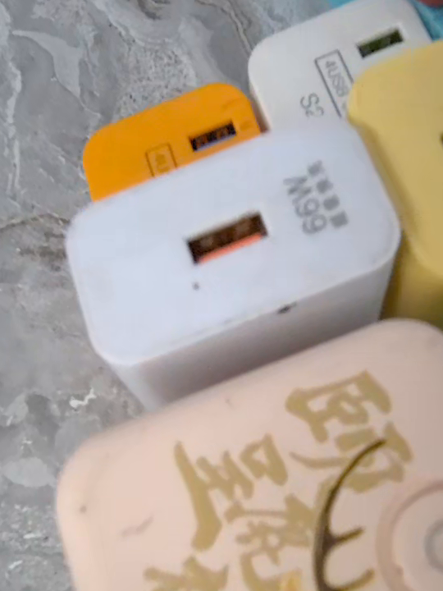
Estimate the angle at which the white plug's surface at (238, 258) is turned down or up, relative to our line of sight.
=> Up by 34 deg.
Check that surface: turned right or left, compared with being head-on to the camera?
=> Left.
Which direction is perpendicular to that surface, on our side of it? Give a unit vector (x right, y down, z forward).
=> (-0.15, -0.50, -0.85)
